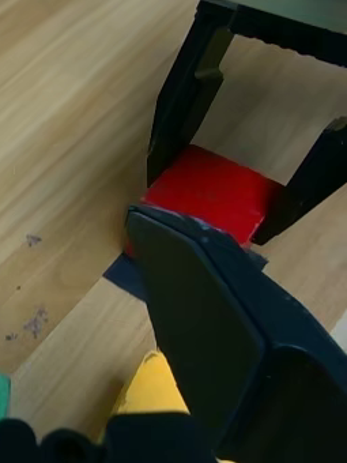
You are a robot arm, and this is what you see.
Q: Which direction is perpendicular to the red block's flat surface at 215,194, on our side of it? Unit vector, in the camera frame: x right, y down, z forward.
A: [0.22, -0.58, -0.78]
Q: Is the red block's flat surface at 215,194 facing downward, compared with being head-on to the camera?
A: No
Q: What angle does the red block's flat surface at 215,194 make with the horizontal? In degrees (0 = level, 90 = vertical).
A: 2 deg
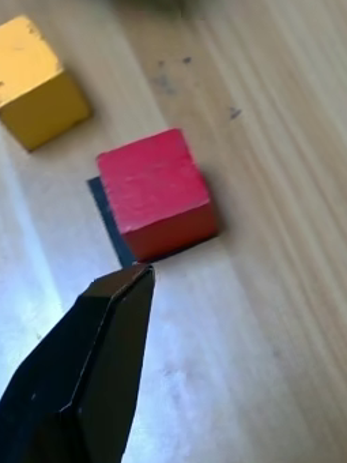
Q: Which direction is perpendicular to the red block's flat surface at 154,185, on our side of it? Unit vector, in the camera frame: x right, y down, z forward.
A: [-0.09, -0.32, -0.94]
